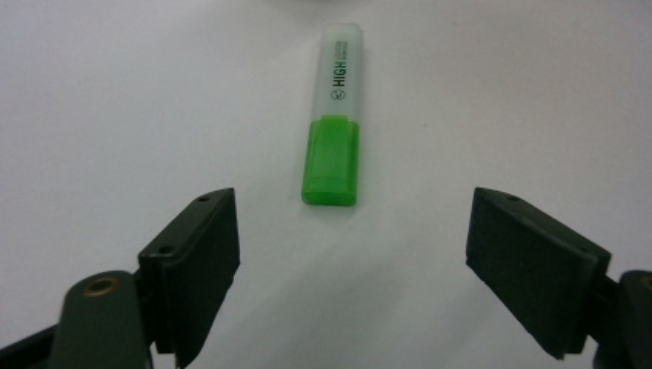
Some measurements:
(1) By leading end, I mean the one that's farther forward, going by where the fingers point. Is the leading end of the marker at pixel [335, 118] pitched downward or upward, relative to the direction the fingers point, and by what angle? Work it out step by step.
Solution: Ends: upper [345, 23]; lower [327, 205]
Axis, lower to upper (right, down, forward): x=0.09, y=-0.85, z=0.52
Fingers: x=0.00, y=-0.30, z=0.95
Result: Upward by 41°.
